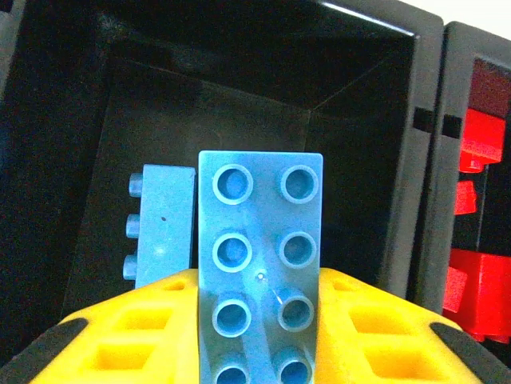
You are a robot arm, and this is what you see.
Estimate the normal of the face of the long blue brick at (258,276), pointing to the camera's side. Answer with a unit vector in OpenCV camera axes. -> [0.10, 0.05, -0.99]
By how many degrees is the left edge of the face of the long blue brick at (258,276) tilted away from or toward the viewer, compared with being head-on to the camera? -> 6° toward the viewer
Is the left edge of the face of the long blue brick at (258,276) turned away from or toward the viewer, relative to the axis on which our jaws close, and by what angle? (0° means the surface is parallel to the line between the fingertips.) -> 6° toward the viewer
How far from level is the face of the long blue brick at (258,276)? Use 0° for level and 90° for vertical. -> 9°
